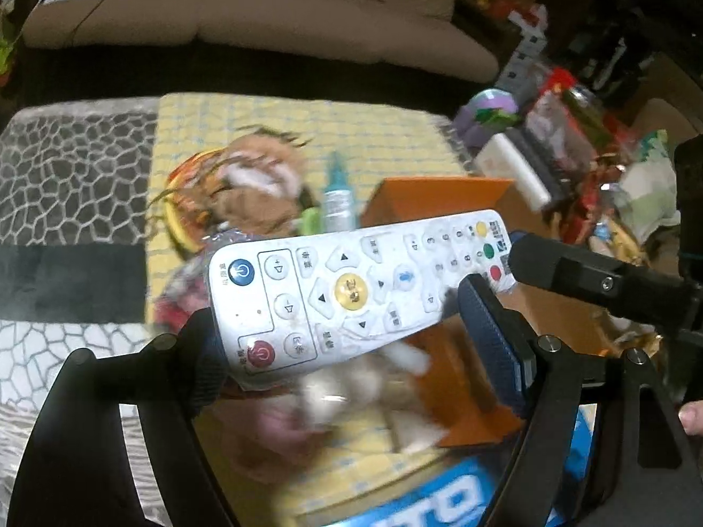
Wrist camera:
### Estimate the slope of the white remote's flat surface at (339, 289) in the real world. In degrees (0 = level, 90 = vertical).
19°.

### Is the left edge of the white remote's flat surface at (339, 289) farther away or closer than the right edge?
Closer.

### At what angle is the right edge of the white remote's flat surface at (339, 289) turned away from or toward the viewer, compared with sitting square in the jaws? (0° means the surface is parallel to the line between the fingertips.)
Away by 27°.

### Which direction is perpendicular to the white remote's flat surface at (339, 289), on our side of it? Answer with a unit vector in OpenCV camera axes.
[0.45, -0.17, -0.88]

